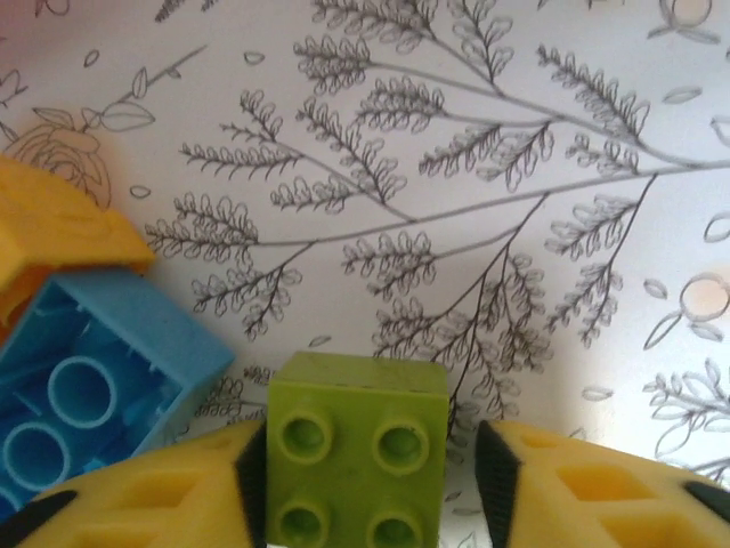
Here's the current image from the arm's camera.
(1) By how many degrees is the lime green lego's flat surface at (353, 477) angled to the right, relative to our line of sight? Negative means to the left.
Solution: -5
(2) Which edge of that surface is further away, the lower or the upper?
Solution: The lower edge.
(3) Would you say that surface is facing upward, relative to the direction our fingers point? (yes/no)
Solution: Yes.
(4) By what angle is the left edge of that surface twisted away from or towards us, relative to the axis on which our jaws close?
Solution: 2° away from us.
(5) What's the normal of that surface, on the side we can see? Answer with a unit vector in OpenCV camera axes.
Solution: (-0.06, 0.08, -0.99)
